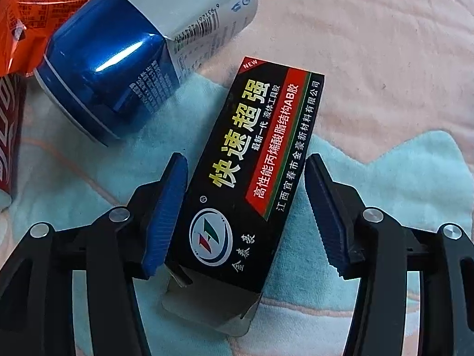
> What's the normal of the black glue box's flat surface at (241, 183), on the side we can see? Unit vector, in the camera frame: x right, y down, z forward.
(-0.05, -0.22, -0.97)
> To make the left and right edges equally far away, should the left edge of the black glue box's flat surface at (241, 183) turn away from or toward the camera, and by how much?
Turn it 2° toward the camera
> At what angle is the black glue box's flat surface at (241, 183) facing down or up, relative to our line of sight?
12° up
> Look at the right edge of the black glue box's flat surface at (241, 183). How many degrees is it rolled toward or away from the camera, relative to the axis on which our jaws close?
2° toward
